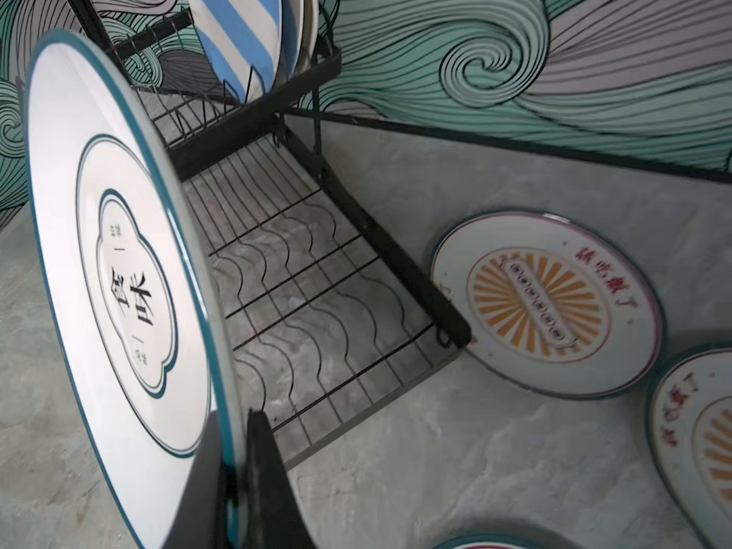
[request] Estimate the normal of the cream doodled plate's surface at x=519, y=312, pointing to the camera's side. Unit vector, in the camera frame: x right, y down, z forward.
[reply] [-0.04, -0.45, -0.89]
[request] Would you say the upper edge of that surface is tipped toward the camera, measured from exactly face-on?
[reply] Nope
